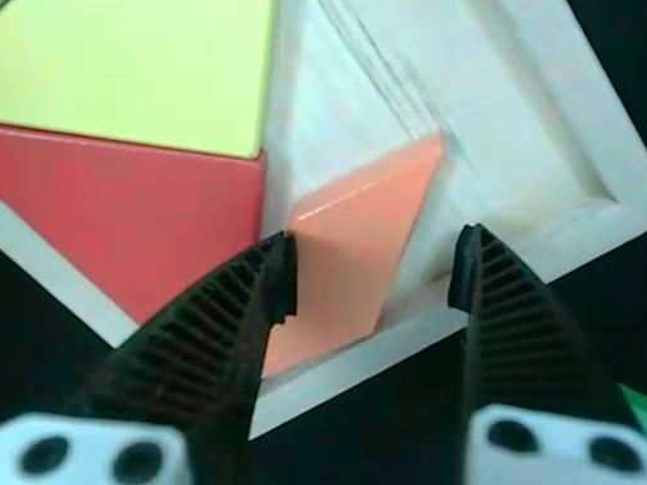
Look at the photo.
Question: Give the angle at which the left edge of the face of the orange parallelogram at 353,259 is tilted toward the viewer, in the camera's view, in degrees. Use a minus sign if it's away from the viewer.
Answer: 0

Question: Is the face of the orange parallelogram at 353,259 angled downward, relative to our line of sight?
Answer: yes

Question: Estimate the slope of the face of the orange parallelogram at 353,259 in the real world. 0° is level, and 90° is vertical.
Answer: 3 degrees

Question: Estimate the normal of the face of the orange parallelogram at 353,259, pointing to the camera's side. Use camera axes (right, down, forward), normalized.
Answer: [-0.04, 0.52, -0.85]

